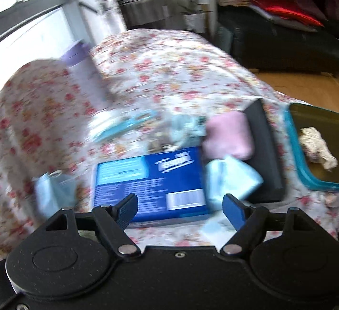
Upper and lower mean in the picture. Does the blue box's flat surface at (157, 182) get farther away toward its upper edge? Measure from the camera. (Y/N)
Y
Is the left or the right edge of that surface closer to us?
the right edge
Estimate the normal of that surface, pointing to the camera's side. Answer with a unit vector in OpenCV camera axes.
[-0.18, -0.51, -0.84]
